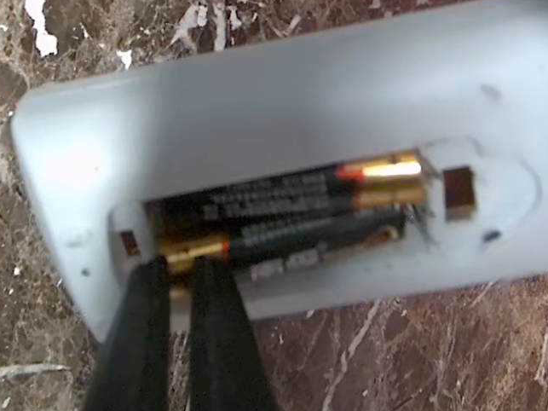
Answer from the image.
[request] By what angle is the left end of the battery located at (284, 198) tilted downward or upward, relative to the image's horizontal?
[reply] 9° downward
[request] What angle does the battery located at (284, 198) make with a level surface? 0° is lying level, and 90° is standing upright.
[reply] 25°
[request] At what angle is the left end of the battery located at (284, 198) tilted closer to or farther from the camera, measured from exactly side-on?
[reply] 0°
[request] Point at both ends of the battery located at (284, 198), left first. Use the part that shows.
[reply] (150, 219) and (426, 175)
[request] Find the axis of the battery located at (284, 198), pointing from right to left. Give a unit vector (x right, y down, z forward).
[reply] [-0.99, 0.17, 0.02]
